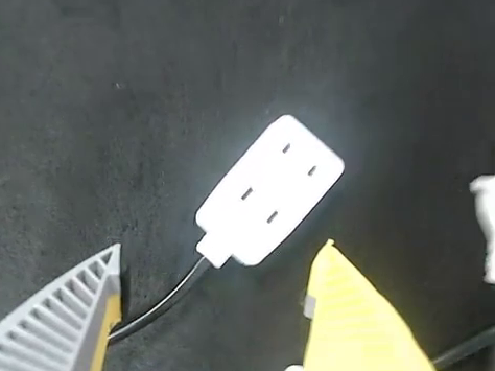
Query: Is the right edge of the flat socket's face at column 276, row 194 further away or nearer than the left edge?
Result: Further away.
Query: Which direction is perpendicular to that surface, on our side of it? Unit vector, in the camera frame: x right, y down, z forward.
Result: (0.14, -0.05, -0.99)
